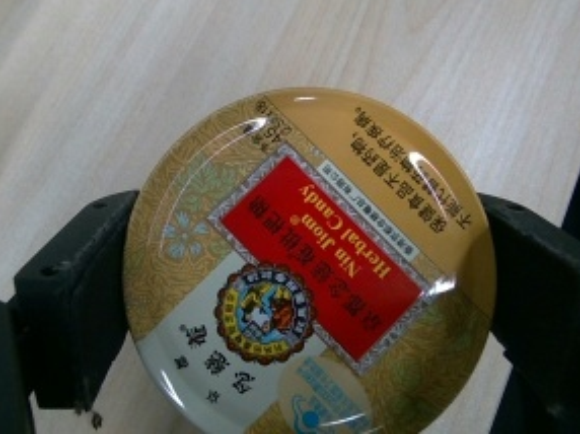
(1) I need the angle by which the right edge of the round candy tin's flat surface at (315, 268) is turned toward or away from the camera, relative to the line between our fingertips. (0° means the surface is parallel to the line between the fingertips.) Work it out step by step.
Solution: Normal (right, down, forward): (0.06, 0.01, -1.00)
Line between the fingertips: (1.00, 0.00, 0.06)
Result: 0 degrees
